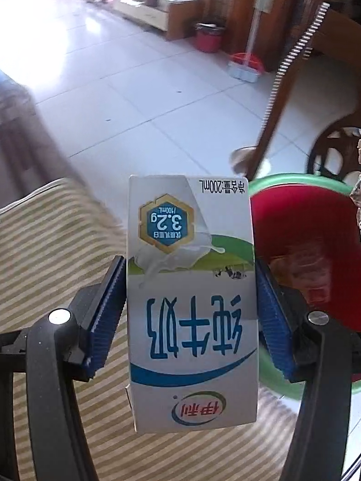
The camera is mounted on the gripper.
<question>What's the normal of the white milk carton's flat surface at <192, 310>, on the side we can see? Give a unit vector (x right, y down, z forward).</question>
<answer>x=0.09, y=-0.17, z=-0.98</answer>
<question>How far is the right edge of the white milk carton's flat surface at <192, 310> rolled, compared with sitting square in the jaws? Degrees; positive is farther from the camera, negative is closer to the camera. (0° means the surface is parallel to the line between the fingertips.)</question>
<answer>6</answer>
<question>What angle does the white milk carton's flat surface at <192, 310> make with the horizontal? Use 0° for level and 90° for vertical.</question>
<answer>17 deg.</answer>
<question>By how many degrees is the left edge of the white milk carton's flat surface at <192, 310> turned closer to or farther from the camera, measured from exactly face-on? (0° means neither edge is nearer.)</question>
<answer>8 deg closer.</answer>
